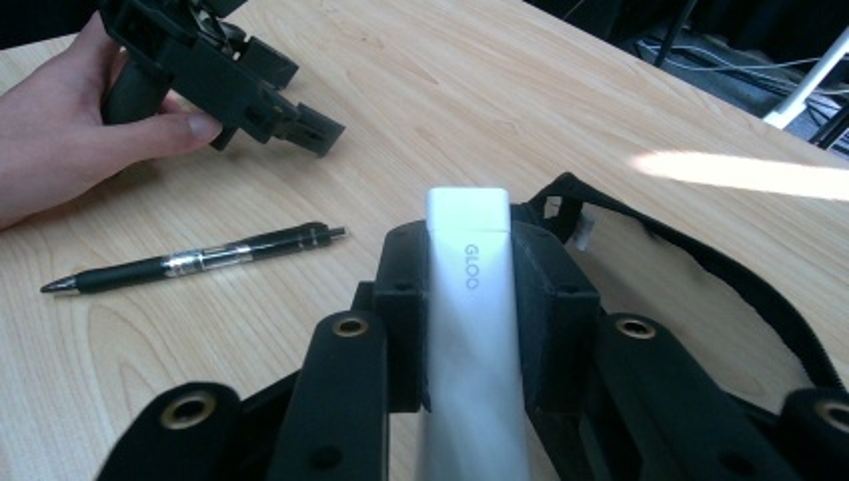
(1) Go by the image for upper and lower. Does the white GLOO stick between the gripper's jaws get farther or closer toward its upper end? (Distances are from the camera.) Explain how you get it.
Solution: Ends: upper x=468, y=187; lower x=478, y=480
Axis, lower to upper (right, down, forward): x=0.01, y=-0.93, z=0.36
Result: farther
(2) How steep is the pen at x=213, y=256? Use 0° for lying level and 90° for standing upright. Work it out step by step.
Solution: Ends: right x=345, y=229; left x=41, y=293
Axis, left to right (right, down, forward): x=0.94, y=-0.21, z=0.28
Up: x=0.09, y=-0.63, z=-0.77
Result: 0 deg
